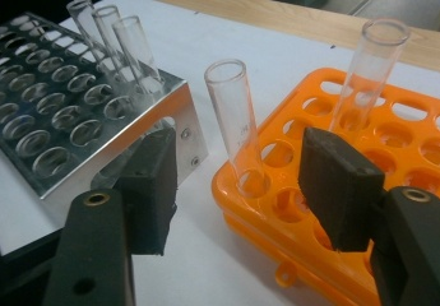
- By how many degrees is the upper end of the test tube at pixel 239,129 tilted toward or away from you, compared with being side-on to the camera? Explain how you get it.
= Ends: upper 221,60; lower 255,197
Axis, lower to upper (right, down, forward): [-0.22, -0.61, -0.77]
Result: 50 degrees toward.
